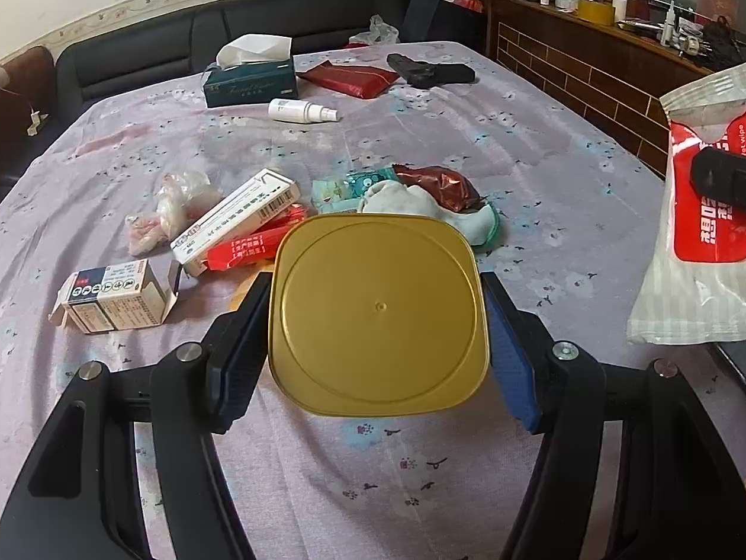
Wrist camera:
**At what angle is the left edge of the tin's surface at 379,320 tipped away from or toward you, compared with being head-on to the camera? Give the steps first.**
Normal (right, down, forward): x=0.08, y=-0.37, z=-0.93
Result: 6 degrees toward

